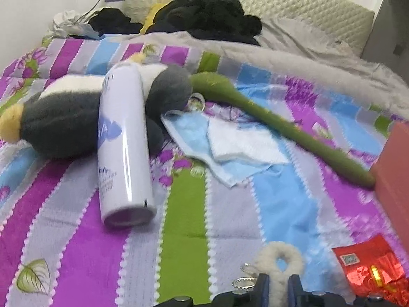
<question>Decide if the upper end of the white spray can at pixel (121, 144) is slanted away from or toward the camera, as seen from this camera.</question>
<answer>Away from the camera</answer>
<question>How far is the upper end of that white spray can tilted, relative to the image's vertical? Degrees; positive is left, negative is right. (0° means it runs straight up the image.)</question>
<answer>2</answer>
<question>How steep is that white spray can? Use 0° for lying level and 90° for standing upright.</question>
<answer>25°</answer>
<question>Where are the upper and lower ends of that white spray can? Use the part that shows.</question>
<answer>(123, 62) and (129, 226)</answer>
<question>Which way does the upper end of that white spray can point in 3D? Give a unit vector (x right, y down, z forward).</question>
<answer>x=-0.21, y=-0.83, z=0.52</answer>
